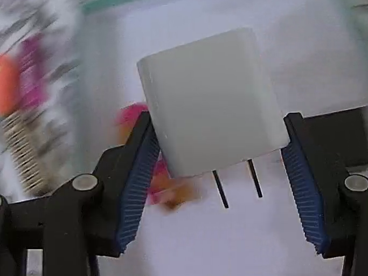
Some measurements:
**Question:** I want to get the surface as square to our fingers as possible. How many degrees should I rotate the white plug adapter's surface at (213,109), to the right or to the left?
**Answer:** turn it 3 degrees right

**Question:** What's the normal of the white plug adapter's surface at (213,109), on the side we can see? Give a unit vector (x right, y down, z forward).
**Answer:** [-0.15, 0.15, -0.98]

